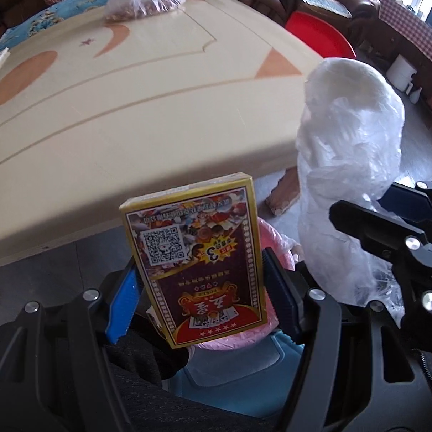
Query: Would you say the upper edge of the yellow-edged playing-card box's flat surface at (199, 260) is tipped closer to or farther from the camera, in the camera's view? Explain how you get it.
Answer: Normal (right, down, forward): (0.19, 0.27, -0.94)
Result: closer
